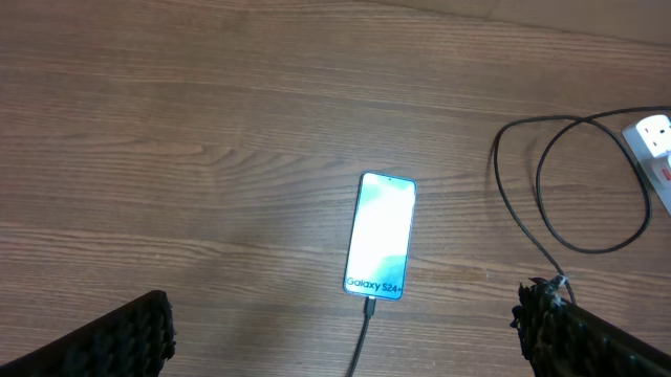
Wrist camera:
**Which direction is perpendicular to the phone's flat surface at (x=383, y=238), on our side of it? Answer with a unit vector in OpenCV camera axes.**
x=0.10, y=-0.18, z=-0.98

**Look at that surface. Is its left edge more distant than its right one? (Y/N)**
N

